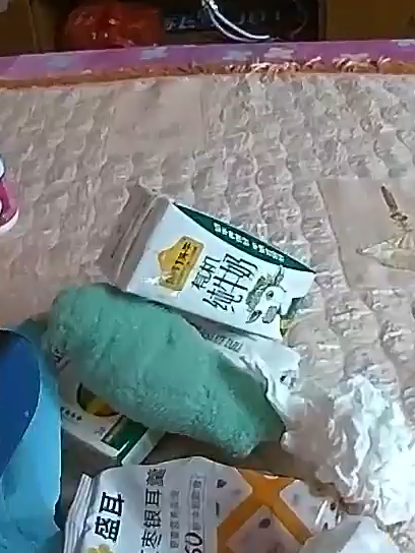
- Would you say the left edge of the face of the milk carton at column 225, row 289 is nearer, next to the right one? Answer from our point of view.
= yep
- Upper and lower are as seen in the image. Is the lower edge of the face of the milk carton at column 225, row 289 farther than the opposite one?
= yep
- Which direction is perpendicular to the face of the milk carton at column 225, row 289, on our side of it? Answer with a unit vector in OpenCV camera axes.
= x=0.57, y=0.36, z=-0.74
